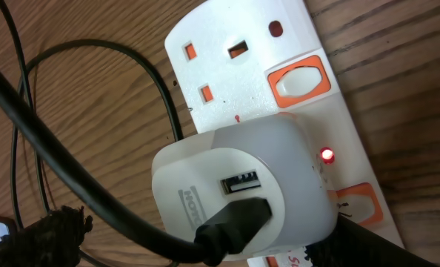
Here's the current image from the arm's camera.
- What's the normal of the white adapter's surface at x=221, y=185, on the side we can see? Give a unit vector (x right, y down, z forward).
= [-0.45, 0.14, -0.88]
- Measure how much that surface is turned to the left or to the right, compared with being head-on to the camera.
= 28° to the left
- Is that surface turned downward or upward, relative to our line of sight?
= downward
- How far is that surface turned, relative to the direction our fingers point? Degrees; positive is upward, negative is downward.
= 15
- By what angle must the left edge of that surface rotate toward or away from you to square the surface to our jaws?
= turn it 31° toward me
